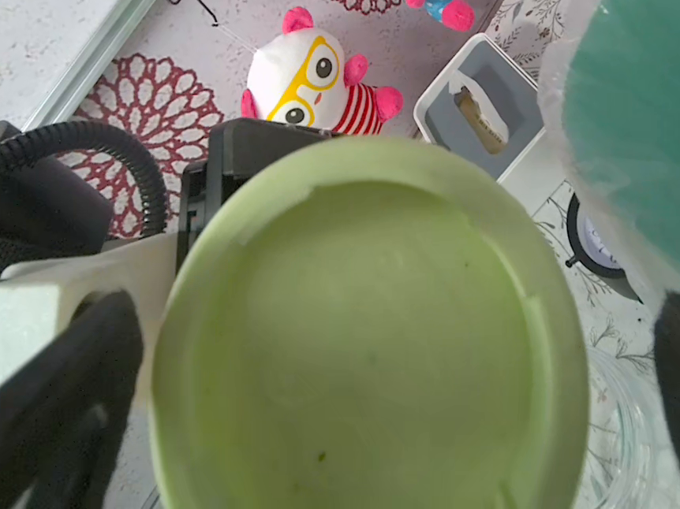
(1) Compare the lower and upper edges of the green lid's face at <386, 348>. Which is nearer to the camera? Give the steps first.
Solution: Normal (right, down, forward): (-0.10, 0.19, -0.98)
Result: Upper.
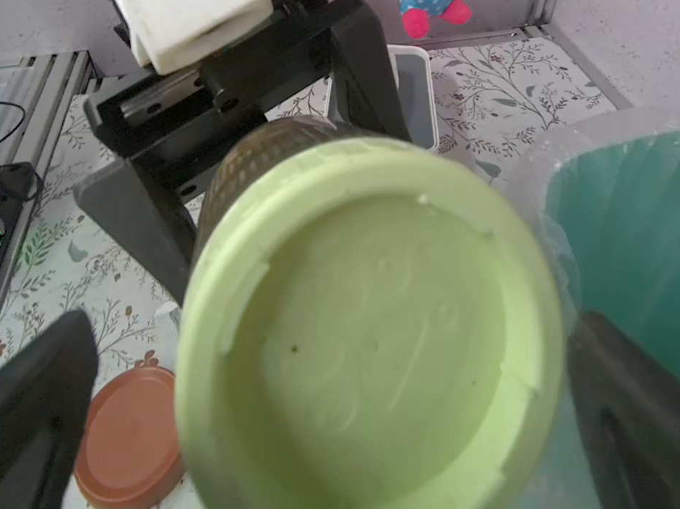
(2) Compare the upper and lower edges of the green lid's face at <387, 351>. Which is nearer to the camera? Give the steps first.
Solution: Normal (right, down, forward): (0.19, 0.39, -0.90)
Result: Upper.
